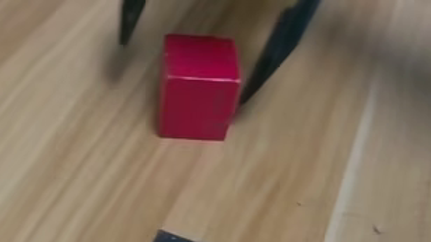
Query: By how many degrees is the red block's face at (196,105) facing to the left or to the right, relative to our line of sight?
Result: 5 degrees right.
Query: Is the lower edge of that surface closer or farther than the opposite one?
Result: Farther.
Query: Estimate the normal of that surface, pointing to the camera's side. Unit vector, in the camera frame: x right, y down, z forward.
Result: (0.09, 0.61, -0.79)
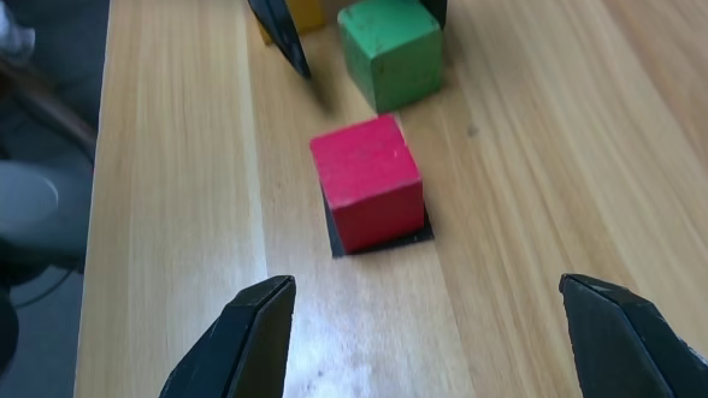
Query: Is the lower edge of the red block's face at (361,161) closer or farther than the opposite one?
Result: Closer.
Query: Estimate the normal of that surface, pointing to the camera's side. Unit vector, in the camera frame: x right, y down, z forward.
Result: (-0.11, -0.54, -0.84)
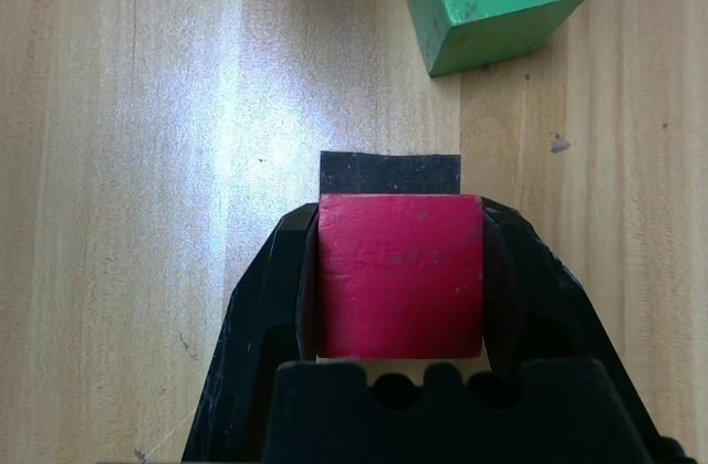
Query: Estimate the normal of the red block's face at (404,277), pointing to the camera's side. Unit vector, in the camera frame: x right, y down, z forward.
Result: (-0.01, 0.02, -1.00)
